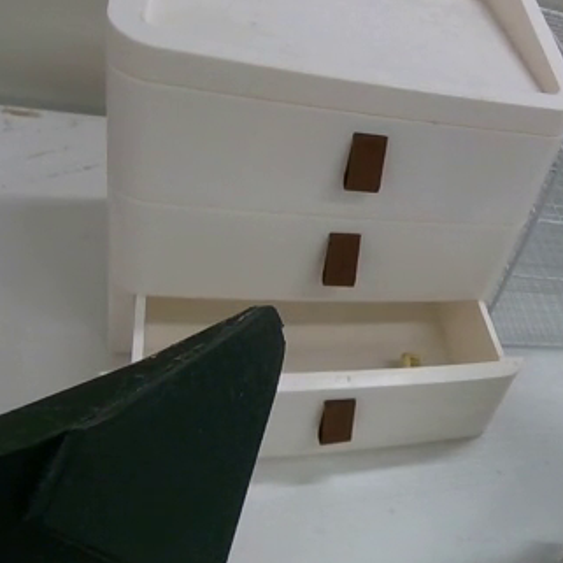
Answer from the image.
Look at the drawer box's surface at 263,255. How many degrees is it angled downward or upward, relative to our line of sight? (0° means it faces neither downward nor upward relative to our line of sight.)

43 degrees downward

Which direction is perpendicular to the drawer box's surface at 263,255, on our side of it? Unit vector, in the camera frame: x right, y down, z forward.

[0.05, 0.71, -0.70]

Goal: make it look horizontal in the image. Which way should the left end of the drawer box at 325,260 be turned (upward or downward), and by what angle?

turn it 3 degrees downward

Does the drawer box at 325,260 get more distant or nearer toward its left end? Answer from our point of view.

nearer

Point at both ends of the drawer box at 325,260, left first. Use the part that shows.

106,251 and 518,269

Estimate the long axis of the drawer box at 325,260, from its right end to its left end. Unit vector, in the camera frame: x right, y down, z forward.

[-0.99, -0.04, -0.14]

